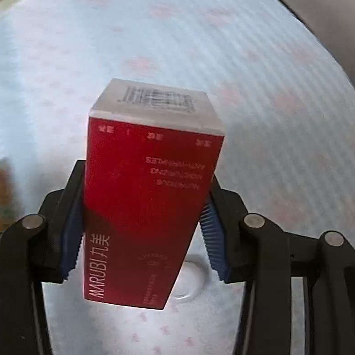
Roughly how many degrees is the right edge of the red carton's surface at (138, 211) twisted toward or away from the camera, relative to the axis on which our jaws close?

Toward by 5°.

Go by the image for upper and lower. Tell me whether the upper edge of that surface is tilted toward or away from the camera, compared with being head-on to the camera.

Toward.

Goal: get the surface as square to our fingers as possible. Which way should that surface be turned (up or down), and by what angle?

0°.

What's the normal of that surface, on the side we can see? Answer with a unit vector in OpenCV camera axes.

(0.04, 0.52, -0.85)

